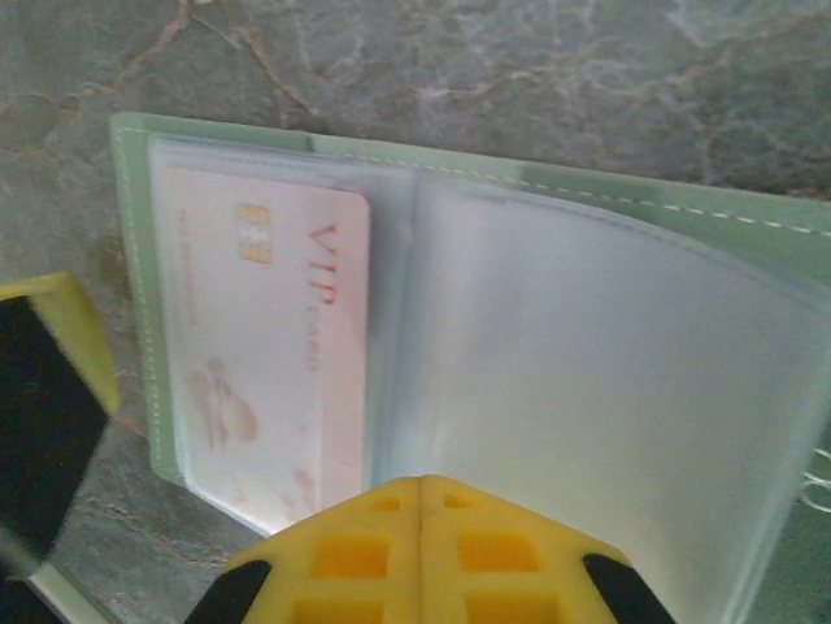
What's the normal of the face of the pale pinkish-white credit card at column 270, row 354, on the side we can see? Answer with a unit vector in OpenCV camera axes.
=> [-0.50, 0.25, -0.83]
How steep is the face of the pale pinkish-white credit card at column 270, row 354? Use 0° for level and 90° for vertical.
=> 1°
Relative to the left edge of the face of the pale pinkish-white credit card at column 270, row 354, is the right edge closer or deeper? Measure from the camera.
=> closer
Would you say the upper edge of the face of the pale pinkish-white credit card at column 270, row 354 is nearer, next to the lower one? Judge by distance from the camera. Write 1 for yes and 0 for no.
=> 1
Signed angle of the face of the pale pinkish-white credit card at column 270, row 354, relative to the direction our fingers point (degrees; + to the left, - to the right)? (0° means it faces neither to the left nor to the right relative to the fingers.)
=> 30
